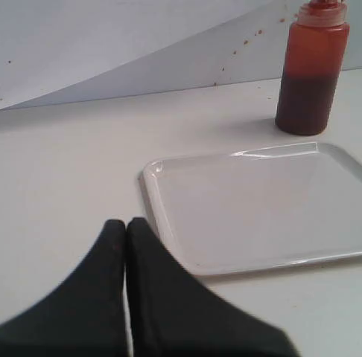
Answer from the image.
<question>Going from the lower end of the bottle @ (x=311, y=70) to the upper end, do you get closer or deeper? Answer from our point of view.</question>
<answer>closer</answer>
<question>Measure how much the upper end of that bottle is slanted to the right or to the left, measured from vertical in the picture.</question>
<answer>to the right by 12°</answer>
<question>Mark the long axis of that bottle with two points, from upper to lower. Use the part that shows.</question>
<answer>(x=326, y=0) and (x=298, y=134)</answer>
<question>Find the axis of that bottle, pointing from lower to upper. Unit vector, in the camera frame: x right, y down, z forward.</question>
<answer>x=0.03, y=-0.84, z=-0.55</answer>
